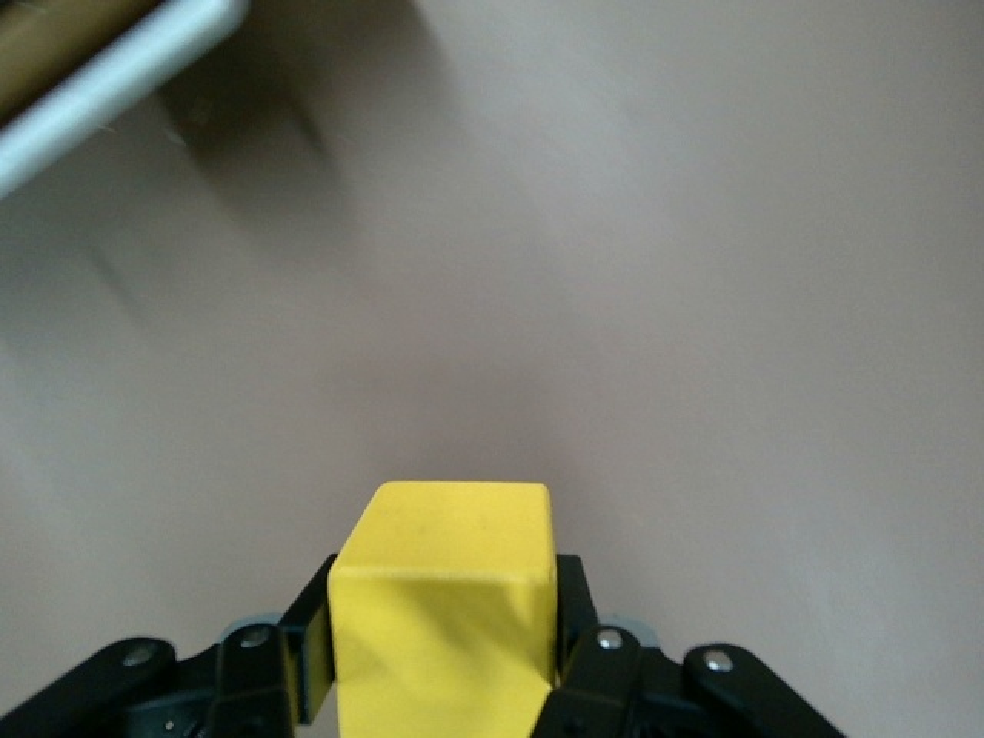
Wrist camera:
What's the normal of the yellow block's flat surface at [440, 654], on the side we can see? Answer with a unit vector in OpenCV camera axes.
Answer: x=-0.10, y=0.17, z=-0.98
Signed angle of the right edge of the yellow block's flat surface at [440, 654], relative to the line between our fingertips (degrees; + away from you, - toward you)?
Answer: -6
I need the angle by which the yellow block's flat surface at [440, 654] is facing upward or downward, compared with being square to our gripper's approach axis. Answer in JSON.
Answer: {"direction": "down", "degrees": 3}
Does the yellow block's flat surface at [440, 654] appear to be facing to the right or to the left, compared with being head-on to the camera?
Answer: Left
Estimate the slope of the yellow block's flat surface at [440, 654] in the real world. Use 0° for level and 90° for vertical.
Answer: 2°
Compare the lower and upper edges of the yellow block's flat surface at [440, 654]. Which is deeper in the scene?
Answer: Lower
